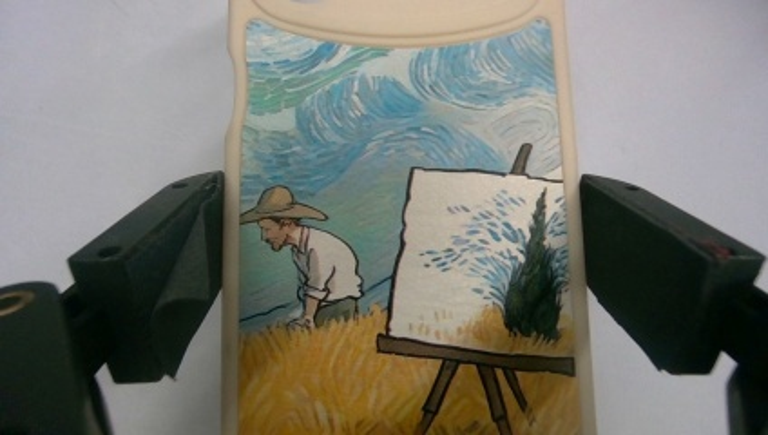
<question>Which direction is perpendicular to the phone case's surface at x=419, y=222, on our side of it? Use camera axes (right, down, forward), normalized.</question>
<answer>[0.06, -0.14, -0.99]</answer>
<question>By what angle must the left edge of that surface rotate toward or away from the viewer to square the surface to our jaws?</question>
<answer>Turn it 3 degrees away from the viewer</answer>
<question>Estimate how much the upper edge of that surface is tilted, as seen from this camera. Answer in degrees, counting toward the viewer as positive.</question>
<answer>-7</answer>
